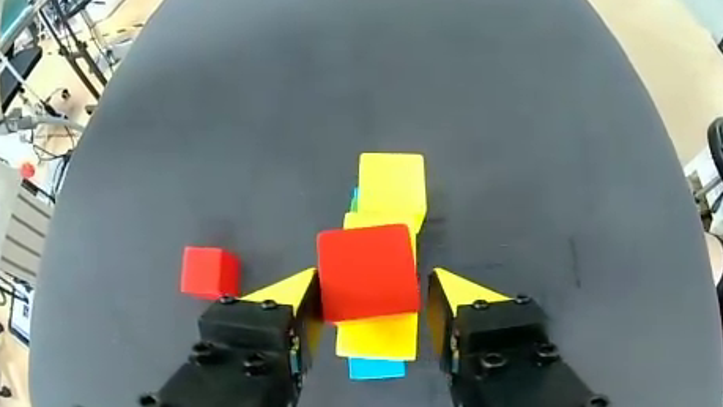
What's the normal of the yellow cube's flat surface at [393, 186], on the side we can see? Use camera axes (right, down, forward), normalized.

[-0.07, -0.39, -0.92]

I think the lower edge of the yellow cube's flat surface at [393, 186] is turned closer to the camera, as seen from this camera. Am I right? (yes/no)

yes

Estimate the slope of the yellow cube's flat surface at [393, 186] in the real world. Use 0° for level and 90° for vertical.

1°

